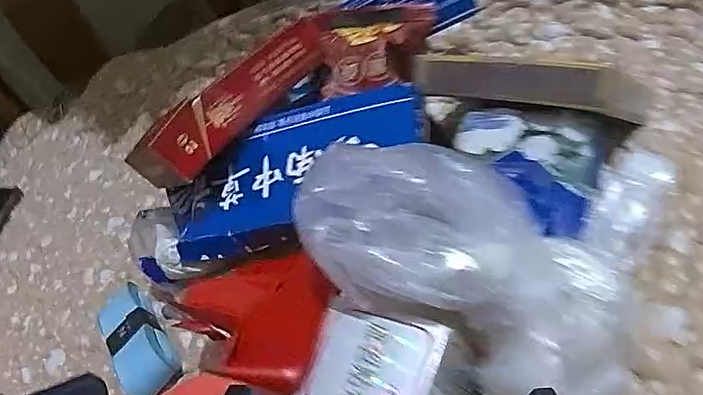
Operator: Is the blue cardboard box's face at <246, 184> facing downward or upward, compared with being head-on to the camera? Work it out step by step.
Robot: Normal (right, down, forward): [-0.43, -0.38, -0.82]
Result: Upward
